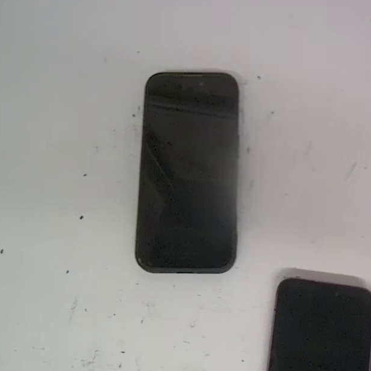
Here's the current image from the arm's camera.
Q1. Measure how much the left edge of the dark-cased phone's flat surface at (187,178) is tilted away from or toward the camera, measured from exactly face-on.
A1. away by 8°

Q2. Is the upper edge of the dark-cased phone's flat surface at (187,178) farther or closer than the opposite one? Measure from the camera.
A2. farther

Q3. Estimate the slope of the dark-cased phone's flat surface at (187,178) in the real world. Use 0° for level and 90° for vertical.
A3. 3°

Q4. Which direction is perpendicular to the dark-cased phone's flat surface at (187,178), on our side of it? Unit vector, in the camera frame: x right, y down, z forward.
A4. (-0.13, -0.39, -0.91)

